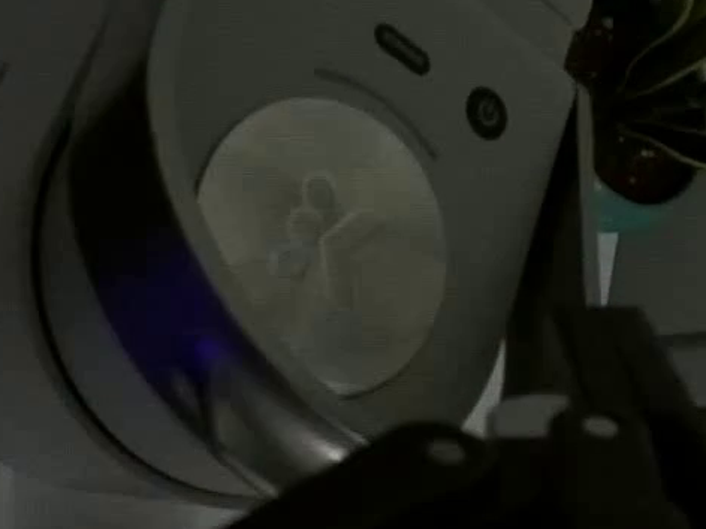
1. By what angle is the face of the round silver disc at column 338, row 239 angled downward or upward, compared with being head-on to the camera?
Upward by 9 deg
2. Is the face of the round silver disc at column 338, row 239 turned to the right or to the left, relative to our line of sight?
To the right
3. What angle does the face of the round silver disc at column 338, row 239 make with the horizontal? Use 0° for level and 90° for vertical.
5 deg
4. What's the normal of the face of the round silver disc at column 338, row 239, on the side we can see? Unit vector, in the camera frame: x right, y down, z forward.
(0.51, -0.11, -0.85)
